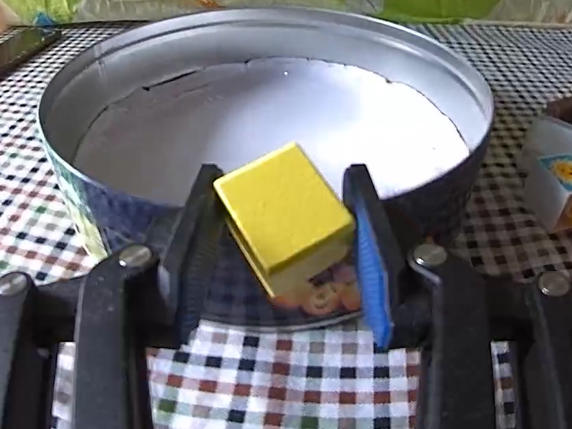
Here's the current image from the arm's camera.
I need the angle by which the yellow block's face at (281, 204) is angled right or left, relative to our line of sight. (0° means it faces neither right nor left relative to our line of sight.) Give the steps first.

Normal (right, down, forward): (0.04, -0.38, -0.92)
Result: 2 degrees right

